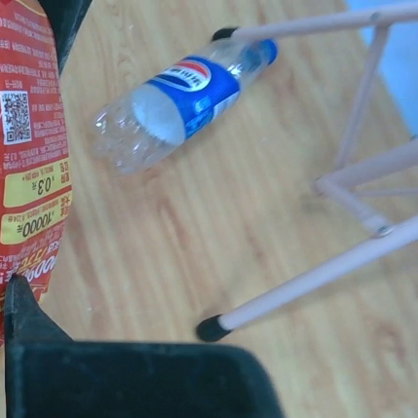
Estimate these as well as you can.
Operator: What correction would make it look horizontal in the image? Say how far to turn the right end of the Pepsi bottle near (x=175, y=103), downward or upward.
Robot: turn it downward by 36°
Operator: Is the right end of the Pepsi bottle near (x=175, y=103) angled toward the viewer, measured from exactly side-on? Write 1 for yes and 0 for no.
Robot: 0
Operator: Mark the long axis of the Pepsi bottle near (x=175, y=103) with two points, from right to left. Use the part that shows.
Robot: (x=269, y=35) and (x=98, y=159)
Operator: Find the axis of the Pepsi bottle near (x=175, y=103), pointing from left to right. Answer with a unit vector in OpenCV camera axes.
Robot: (0.52, -0.53, 0.68)
